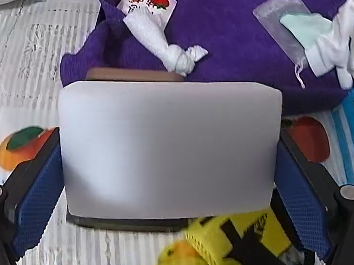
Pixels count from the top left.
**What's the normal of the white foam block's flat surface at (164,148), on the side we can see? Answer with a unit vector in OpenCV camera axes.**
x=0.09, y=0.27, z=-0.96

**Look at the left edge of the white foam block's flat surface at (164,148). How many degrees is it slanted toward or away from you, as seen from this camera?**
3 degrees toward me

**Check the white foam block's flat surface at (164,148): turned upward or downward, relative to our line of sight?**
downward

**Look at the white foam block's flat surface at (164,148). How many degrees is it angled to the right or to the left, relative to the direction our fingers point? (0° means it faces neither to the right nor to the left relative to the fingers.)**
4 degrees to the right

